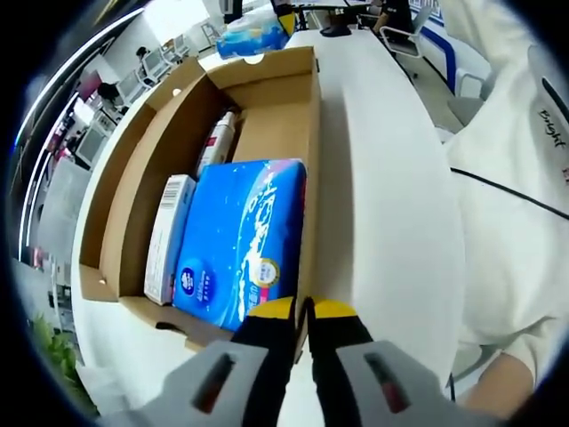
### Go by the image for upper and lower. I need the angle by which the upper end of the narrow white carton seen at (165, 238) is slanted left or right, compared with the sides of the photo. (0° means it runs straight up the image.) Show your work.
Ends: upper (184, 174); lower (157, 304)
Result: 12° right

